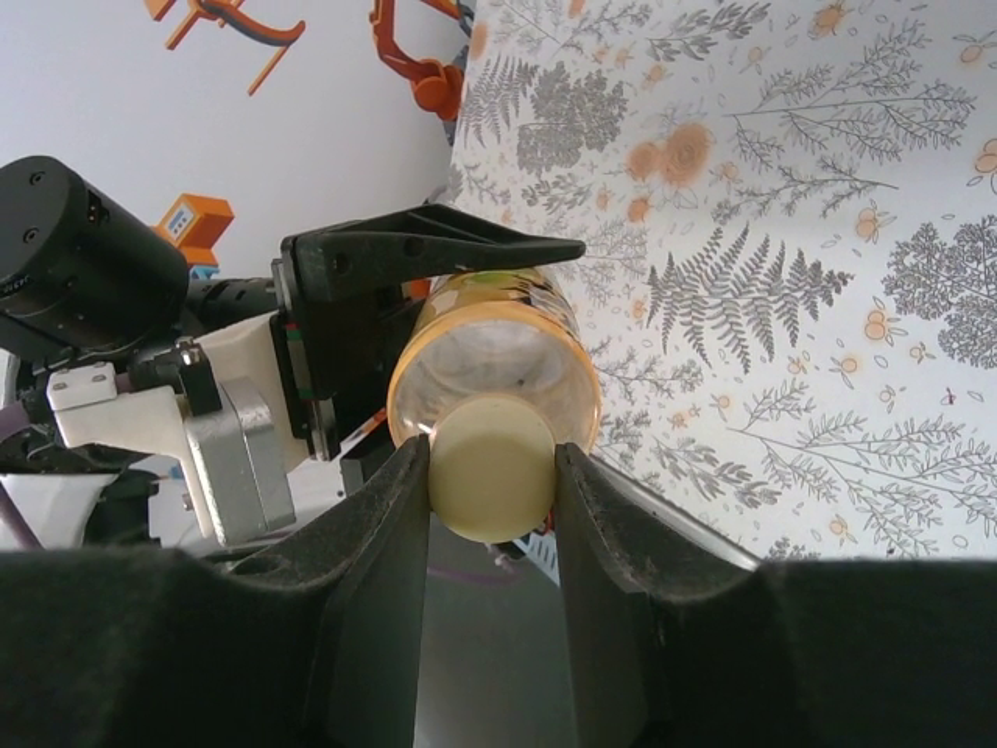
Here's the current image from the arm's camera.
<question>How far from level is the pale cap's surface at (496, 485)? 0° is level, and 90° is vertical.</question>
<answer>58 degrees</answer>
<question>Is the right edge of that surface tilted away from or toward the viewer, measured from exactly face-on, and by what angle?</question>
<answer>away by 1 degree</answer>
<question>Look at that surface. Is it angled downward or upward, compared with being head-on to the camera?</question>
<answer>down</answer>
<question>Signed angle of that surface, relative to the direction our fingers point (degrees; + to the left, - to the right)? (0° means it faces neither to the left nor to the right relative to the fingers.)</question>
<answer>-2</answer>
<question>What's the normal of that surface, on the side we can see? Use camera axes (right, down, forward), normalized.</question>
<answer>x=0.02, y=0.20, z=-0.98</answer>
